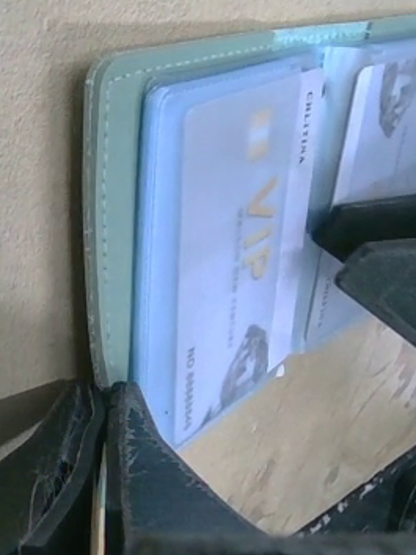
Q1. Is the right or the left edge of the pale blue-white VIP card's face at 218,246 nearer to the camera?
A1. the left edge

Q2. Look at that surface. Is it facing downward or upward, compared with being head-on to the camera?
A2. downward

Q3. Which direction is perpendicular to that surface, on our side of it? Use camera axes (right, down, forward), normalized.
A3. (0.76, 0.33, -0.56)

